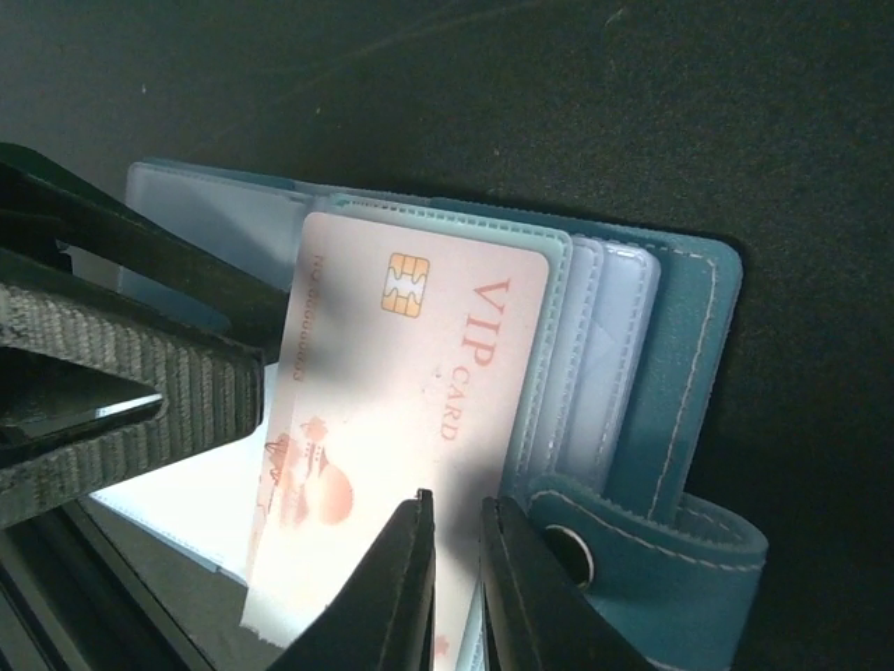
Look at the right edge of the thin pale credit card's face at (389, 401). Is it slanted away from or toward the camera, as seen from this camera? Toward the camera.
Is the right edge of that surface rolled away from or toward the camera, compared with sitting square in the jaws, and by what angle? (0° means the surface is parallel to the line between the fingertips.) 28° toward the camera.
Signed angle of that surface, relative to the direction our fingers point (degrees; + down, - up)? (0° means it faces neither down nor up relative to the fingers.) -27
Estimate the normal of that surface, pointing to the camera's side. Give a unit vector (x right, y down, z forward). [-0.48, -0.02, -0.88]
